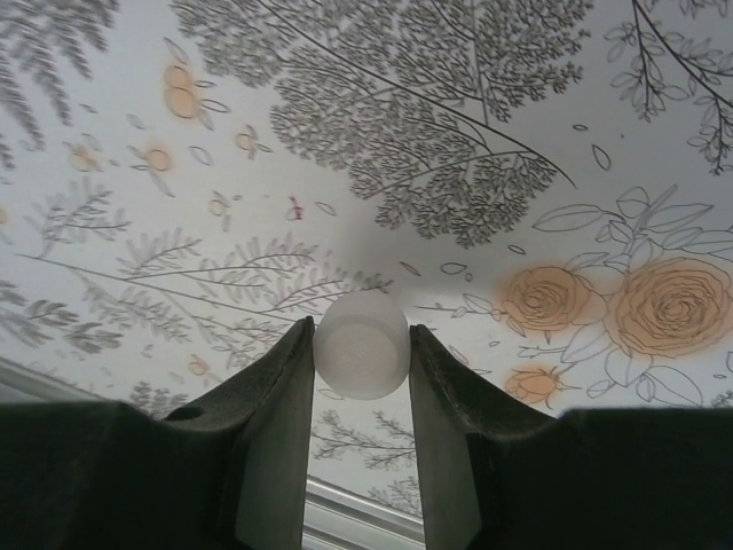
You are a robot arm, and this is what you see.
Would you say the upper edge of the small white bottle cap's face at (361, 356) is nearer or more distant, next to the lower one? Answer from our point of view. nearer
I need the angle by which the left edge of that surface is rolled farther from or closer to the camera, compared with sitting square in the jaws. farther by 3 degrees
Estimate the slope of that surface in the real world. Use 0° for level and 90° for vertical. 12 degrees
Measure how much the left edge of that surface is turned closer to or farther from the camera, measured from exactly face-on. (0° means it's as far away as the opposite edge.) farther by 4 degrees
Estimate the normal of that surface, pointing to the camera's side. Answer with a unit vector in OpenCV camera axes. x=-0.06, y=0.35, z=-0.94
